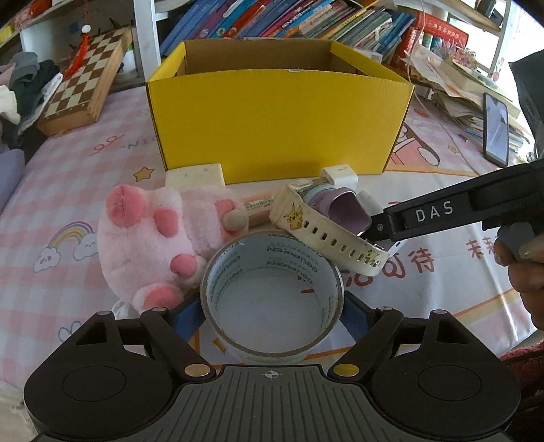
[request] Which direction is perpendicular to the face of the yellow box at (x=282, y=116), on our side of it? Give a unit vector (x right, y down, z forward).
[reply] x=0.14, y=0.77, z=-0.62
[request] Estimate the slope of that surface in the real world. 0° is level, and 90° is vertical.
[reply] 90°
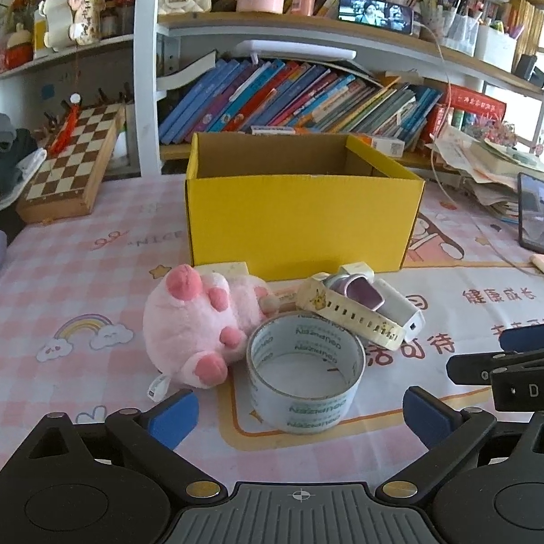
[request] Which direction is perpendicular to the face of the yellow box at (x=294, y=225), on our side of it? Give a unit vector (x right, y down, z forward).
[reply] x=0.15, y=0.58, z=-0.80
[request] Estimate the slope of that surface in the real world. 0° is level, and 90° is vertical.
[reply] 90°
